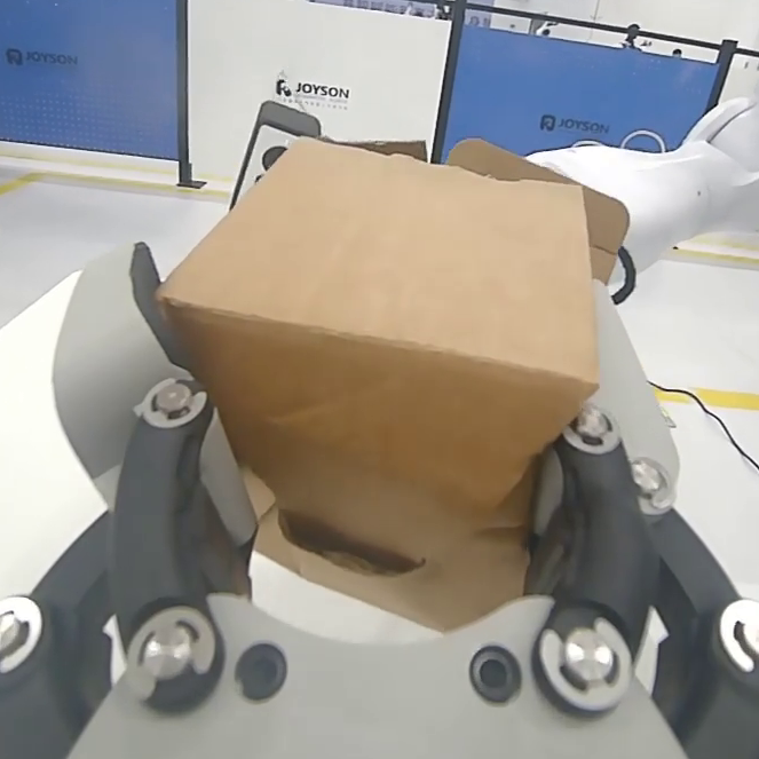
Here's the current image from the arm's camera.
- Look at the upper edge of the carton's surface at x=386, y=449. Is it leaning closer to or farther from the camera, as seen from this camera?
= Closer
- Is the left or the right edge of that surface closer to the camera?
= Right
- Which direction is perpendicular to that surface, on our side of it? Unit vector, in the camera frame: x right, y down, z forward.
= [-0.22, 0.68, -0.70]
